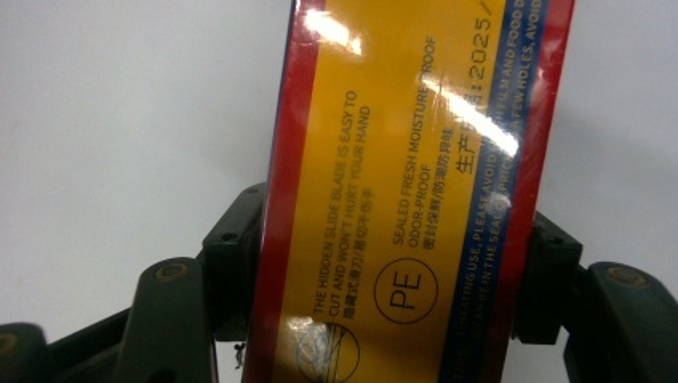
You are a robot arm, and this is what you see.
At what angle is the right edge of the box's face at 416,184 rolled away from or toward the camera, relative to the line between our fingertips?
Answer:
toward by 2°
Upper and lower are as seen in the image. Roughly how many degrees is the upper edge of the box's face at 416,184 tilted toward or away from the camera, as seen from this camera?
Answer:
toward by 5°
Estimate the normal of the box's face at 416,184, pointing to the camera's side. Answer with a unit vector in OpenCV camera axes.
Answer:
x=-0.02, y=0.10, z=-0.99
